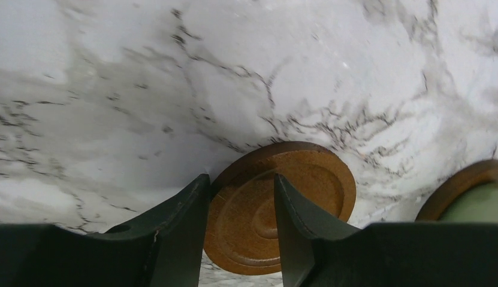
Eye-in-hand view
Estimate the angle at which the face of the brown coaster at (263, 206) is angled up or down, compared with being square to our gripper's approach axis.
21 degrees up.

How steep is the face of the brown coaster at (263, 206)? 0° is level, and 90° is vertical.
1 degree.

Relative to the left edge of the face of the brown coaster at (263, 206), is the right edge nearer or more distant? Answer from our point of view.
More distant.

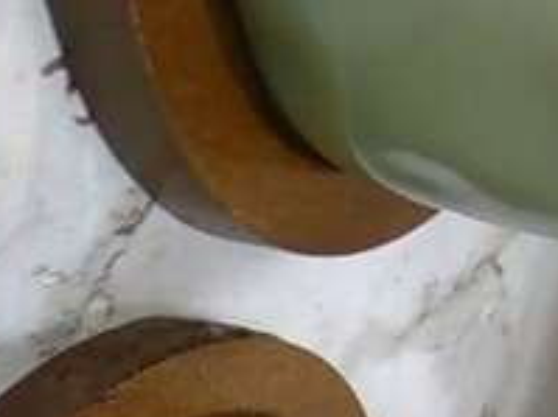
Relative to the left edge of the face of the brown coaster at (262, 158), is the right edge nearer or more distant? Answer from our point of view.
More distant.

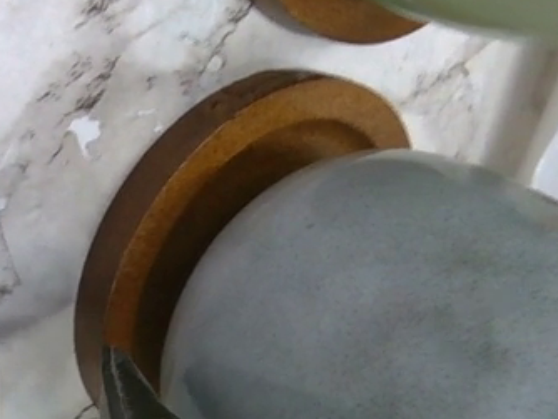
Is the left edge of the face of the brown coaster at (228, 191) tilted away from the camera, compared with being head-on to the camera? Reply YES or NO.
NO

